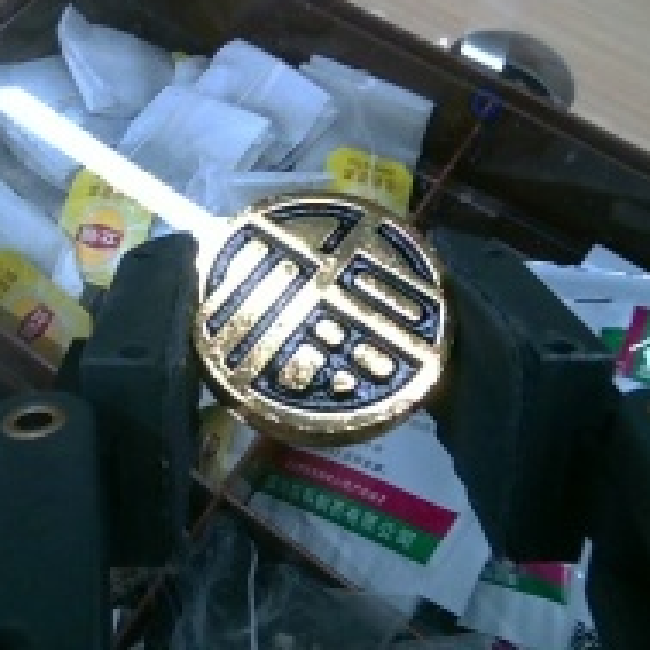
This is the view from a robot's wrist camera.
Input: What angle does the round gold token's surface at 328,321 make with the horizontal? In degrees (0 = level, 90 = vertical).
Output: 6 deg
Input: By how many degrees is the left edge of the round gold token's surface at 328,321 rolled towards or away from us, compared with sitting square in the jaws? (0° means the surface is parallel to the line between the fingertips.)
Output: away from us by 4 deg
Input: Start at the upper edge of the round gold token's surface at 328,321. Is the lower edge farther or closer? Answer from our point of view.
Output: closer
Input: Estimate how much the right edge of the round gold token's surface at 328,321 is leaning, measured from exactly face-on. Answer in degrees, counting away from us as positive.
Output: 2
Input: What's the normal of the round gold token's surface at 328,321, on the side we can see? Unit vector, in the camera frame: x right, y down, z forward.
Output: x=0.02, y=-0.44, z=-0.90
